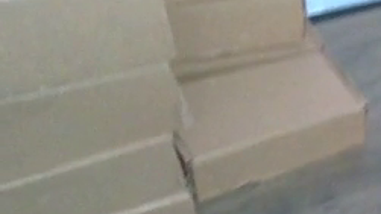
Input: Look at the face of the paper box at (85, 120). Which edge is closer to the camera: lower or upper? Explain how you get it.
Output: Normal (right, down, forward): x=0.39, y=0.61, z=-0.69
Result: Upper.
